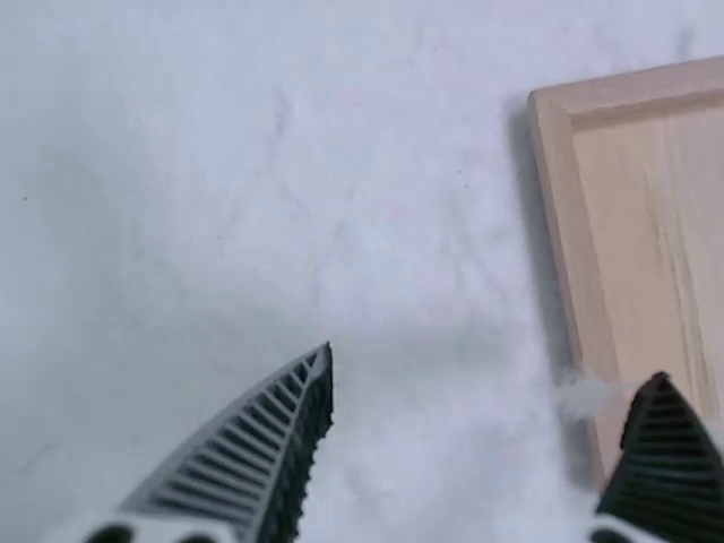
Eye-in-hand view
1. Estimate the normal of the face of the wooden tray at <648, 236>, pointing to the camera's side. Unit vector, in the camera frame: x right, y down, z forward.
x=-0.12, y=-0.08, z=-0.99
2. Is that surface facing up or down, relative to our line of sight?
Up
